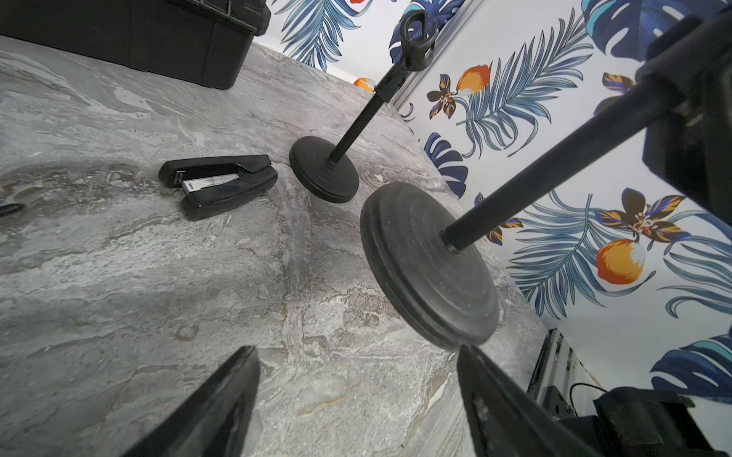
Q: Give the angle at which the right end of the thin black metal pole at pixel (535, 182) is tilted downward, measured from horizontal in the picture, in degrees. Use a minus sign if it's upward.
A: -35
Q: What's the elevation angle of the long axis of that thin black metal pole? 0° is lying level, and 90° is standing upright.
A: 86 deg
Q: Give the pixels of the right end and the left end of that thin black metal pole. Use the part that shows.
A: (672, 85) and (446, 244)
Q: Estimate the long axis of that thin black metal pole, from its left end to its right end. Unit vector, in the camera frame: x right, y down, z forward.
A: x=0.63, y=-0.55, z=-0.55
